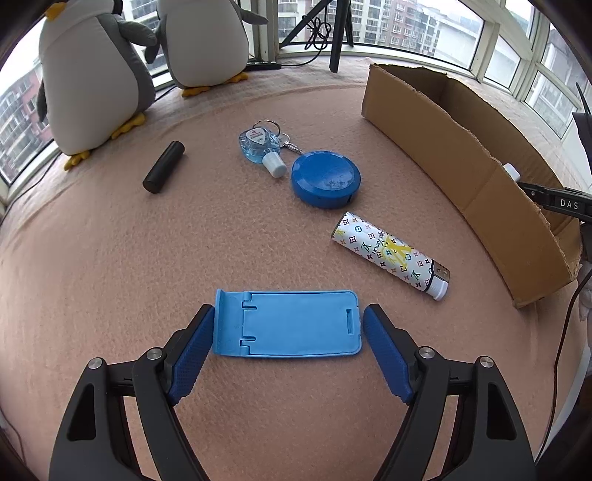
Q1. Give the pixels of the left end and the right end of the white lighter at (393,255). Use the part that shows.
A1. (337,224) and (448,288)

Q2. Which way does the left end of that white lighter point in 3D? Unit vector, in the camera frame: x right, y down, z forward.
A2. (-0.85, -0.47, 0.24)

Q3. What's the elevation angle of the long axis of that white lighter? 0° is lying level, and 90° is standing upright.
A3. 0°

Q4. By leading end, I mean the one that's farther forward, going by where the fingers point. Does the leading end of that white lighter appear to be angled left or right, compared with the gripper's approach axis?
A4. Left

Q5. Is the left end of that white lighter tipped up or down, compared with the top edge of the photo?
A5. Up

